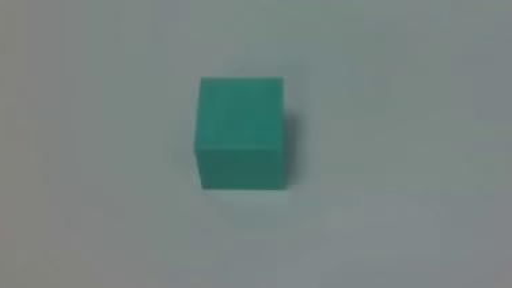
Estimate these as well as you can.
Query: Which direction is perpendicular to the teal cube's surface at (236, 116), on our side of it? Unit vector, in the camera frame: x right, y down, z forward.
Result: x=-0.02, y=-0.51, z=-0.86
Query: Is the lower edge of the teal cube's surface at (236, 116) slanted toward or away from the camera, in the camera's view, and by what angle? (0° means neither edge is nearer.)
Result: toward by 33°
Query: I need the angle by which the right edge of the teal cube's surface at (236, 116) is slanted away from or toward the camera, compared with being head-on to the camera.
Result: toward by 3°
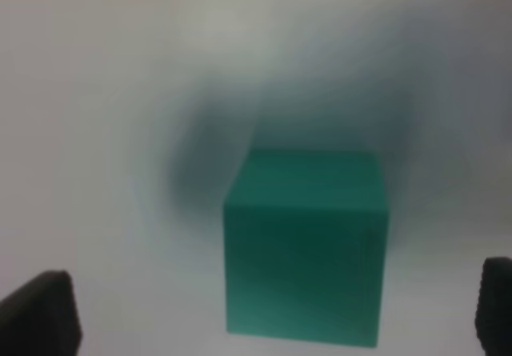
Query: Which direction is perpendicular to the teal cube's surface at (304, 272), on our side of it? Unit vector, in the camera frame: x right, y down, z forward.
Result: x=-0.12, y=0.31, z=-0.94
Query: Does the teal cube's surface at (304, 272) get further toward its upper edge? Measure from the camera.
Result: no
